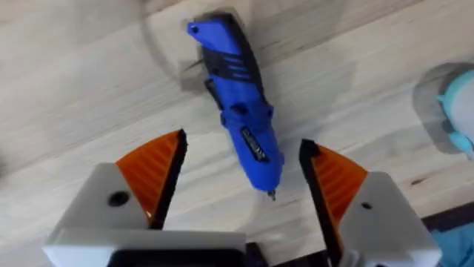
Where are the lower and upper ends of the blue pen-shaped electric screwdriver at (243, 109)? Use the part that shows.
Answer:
(271, 199) and (213, 14)
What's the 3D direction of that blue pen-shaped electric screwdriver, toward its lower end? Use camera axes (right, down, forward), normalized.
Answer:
[0.29, 0.87, 0.39]
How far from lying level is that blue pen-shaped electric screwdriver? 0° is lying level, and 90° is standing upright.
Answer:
4°.
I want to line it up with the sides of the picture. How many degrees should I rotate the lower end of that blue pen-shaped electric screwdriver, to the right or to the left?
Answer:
Turn it 17° left.
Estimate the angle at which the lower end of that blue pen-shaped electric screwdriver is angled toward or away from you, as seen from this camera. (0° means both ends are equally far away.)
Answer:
21° away.
